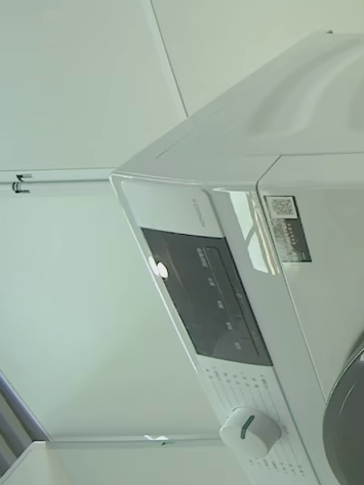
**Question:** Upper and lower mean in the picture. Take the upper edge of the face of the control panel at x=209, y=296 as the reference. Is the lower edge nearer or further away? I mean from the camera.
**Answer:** Further away.

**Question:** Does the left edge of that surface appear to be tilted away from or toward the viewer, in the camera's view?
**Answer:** Away from the viewer.

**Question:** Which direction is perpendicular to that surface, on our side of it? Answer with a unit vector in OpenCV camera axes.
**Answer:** x=-0.62, y=0.55, z=-0.56

